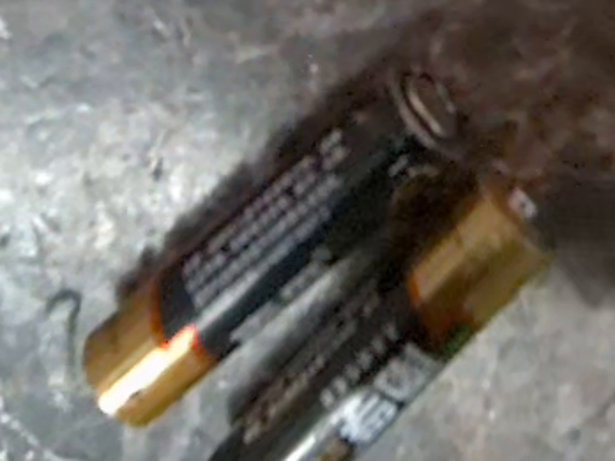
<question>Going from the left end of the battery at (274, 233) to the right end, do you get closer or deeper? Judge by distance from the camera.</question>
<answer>Closer</answer>
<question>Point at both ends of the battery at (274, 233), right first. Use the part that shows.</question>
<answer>(440, 84) and (93, 396)</answer>
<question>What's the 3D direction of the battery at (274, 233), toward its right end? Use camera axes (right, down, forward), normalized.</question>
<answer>x=0.74, y=-0.60, z=-0.30</answer>
